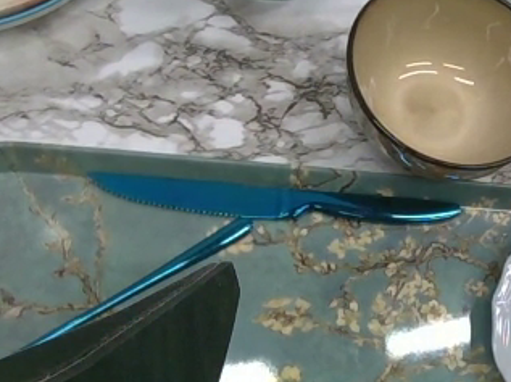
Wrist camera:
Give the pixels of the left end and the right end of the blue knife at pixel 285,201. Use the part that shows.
88,188 and 460,214

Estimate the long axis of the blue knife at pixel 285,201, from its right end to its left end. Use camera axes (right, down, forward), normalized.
x=-1.00, y=-0.07, z=0.03

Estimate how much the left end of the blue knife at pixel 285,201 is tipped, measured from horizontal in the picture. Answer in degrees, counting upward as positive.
4

